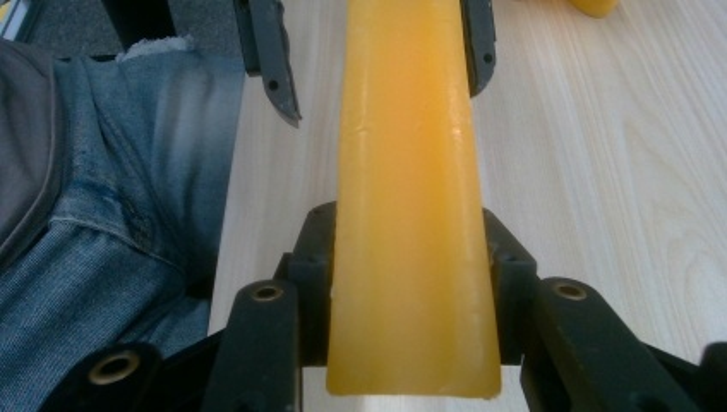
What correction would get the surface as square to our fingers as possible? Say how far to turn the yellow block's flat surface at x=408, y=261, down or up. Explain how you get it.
Normal (right, down, forward): x=-0.07, y=-0.37, z=-0.93
Fingers: x=-0.01, y=-0.31, z=0.95
Result: turn it 40 deg down
